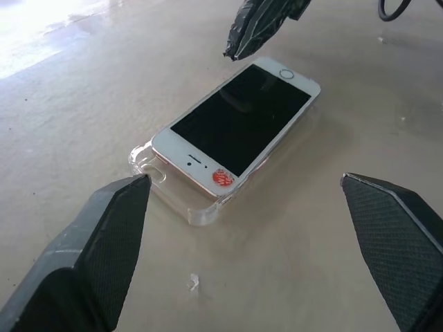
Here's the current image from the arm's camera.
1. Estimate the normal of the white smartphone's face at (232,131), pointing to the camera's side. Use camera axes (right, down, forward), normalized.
x=0.11, y=-0.54, z=-0.83
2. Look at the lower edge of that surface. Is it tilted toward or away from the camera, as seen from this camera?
toward
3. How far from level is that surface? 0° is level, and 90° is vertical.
7 deg
